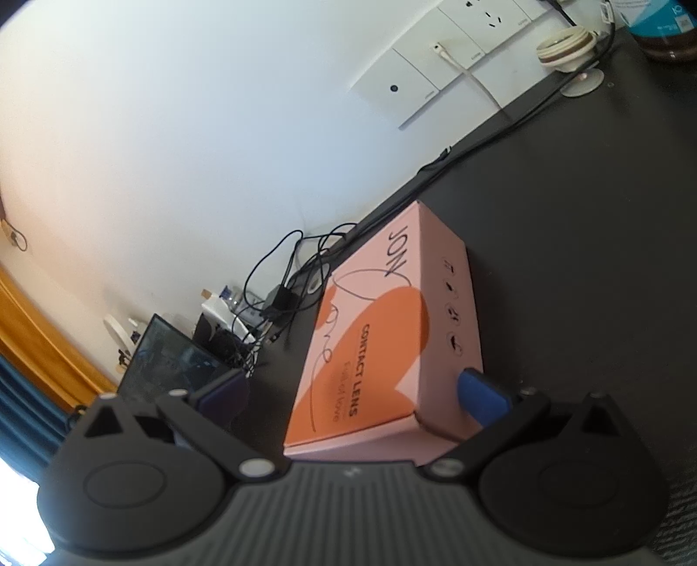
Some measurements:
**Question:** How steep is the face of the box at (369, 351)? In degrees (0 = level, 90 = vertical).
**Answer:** 2 degrees.

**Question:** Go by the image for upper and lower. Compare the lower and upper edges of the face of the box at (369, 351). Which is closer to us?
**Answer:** Lower.

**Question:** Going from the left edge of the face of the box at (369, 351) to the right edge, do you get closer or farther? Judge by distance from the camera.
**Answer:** Closer.

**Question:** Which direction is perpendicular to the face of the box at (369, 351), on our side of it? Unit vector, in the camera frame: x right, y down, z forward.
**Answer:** [-0.75, -0.55, -0.38]

